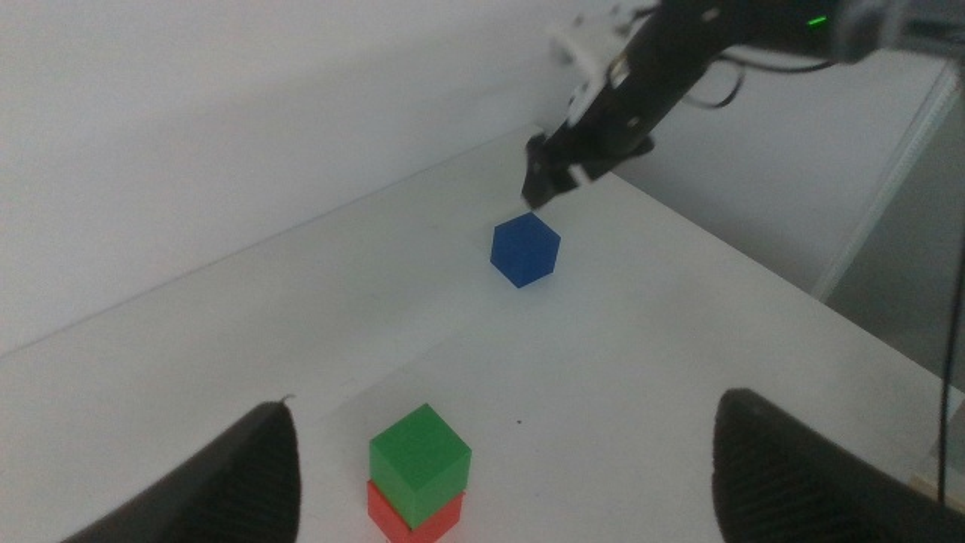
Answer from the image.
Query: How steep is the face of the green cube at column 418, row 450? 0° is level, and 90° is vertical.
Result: 3°
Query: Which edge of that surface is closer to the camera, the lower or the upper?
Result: lower
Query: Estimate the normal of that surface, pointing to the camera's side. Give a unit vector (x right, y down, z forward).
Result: [0.10, -0.68, -0.72]
